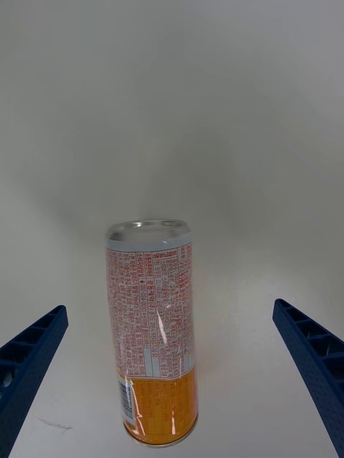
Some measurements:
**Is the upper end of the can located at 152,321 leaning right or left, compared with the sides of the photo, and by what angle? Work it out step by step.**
Ends: upper 144,220; lower 161,446
Result: Left by 4 deg.

